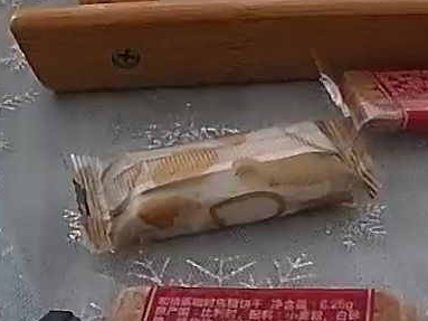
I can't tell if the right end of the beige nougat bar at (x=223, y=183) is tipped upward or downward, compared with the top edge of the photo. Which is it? Up
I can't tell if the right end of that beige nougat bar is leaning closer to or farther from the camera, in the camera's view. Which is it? Farther
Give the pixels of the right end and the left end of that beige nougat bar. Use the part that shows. (x=368, y=152) and (x=78, y=213)
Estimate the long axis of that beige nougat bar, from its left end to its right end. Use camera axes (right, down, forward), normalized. [0.96, -0.20, 0.19]
